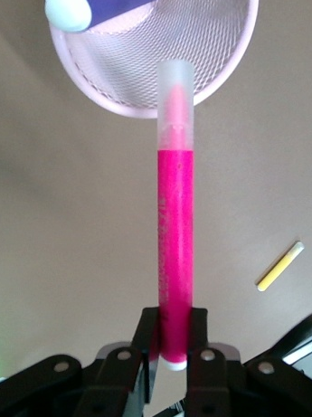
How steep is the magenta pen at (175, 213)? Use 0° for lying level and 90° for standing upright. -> 38°.
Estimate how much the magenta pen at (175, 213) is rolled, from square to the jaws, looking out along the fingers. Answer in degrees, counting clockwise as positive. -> 1
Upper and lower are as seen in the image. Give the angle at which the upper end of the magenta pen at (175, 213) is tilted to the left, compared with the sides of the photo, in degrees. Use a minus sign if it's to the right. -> 0
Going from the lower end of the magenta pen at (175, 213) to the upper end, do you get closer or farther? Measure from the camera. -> Closer.
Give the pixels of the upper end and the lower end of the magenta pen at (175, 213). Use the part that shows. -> (175, 60) and (174, 369)
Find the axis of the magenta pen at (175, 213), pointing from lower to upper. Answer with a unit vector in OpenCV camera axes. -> x=0.00, y=-0.99, z=-0.13
